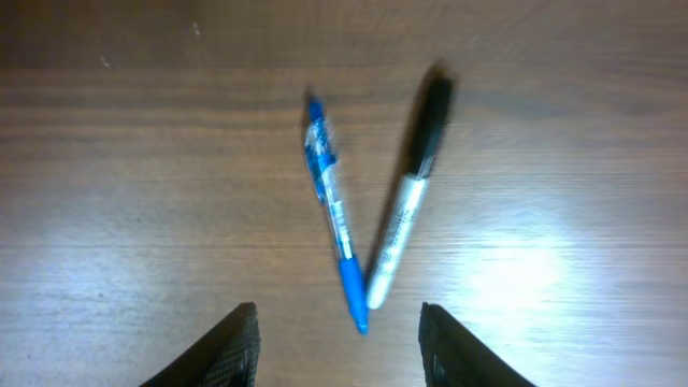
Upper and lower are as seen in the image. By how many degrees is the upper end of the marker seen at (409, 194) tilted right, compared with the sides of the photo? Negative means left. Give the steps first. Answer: Ends: upper (445, 76); lower (373, 309)
Result: 17
